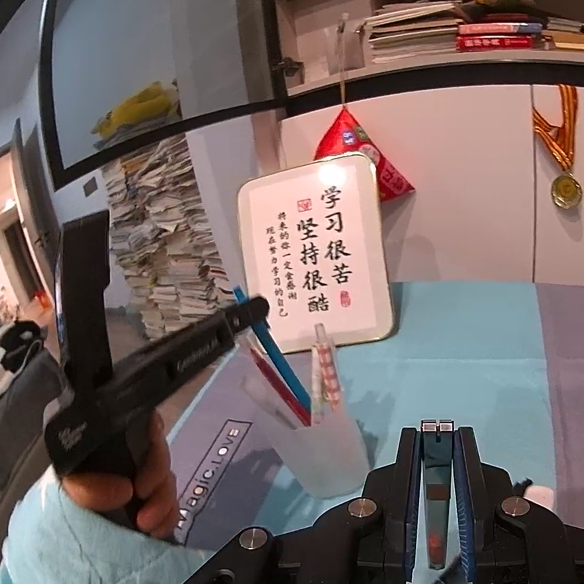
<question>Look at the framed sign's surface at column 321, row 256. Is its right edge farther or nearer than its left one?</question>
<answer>Nearer.</answer>
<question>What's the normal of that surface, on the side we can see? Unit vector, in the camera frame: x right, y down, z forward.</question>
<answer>[-0.35, 0.07, -0.94]</answer>
